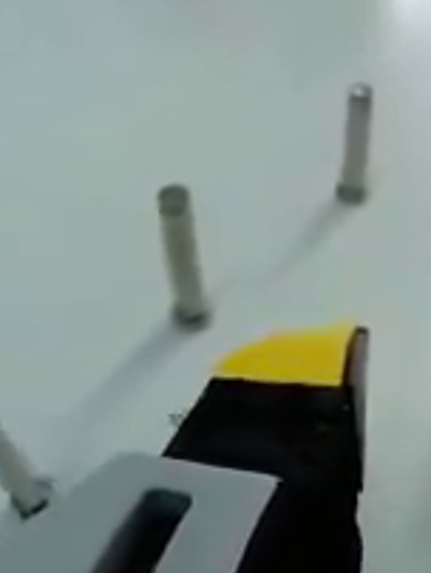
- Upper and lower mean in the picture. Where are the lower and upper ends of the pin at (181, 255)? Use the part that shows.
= (194, 325) and (172, 185)
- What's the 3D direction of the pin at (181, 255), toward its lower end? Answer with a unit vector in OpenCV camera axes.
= x=0.07, y=0.69, z=0.72
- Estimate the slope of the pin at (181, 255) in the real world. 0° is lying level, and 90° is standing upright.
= 89°.
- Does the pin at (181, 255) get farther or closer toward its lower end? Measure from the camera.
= Farther.
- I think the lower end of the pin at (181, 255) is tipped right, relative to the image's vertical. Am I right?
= Yes.
